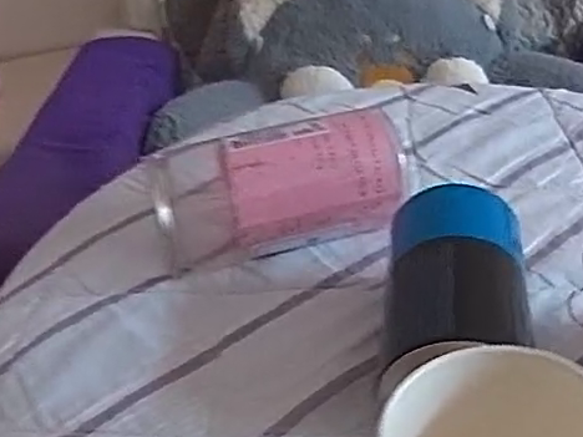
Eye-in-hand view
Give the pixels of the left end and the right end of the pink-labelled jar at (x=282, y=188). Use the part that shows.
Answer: (x=157, y=221) and (x=408, y=158)
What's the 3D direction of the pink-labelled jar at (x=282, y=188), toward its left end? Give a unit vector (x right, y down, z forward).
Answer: [-0.96, 0.25, -0.14]
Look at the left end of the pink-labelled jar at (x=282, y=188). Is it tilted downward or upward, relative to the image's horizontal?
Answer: down
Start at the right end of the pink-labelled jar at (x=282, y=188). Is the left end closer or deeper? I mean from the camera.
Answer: closer
